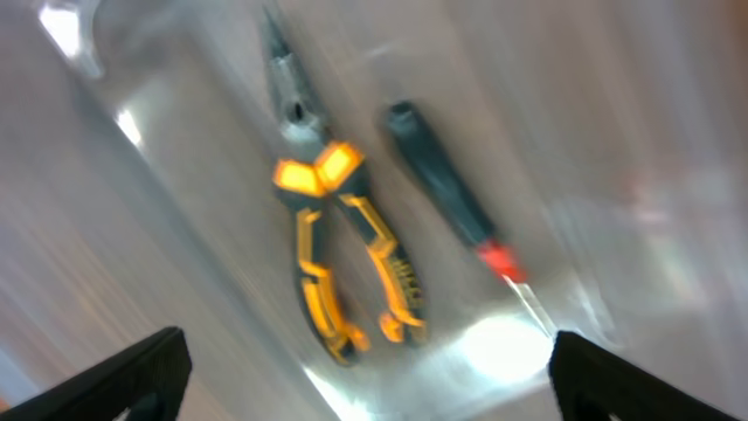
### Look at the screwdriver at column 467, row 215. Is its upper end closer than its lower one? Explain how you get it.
Ends: upper column 388, row 108; lower column 553, row 335
Axis, lower to upper (right, down, forward): x=-0.60, y=-0.72, z=-0.34
Result: Yes.

